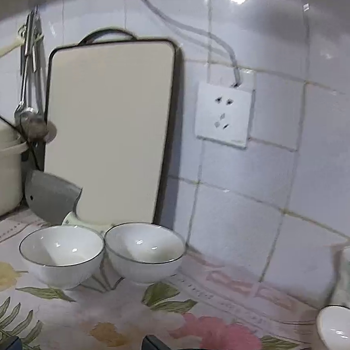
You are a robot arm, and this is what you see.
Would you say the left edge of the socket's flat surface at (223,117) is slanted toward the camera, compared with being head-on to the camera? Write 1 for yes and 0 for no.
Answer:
0
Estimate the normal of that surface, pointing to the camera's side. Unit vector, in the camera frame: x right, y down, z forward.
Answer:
[-0.39, 0.18, -0.91]
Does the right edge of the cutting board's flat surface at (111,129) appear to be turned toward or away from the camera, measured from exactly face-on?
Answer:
toward
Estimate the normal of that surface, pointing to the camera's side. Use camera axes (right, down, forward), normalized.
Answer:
[-0.39, 0.05, -0.92]
